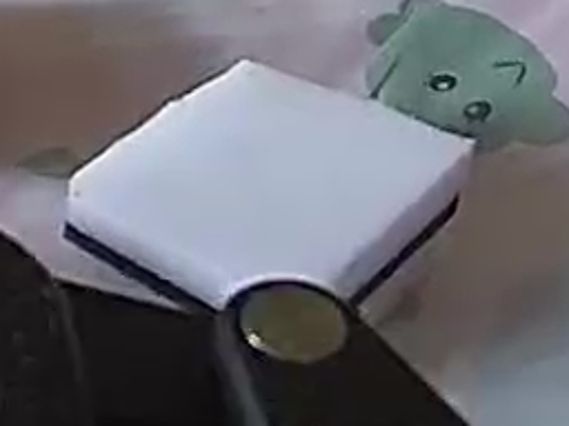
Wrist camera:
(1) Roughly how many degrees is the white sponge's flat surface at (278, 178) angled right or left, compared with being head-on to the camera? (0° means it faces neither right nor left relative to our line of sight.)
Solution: 0 degrees
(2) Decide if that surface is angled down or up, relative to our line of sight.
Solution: up
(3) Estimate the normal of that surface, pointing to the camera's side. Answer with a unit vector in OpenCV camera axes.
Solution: (0.00, -0.73, -0.68)
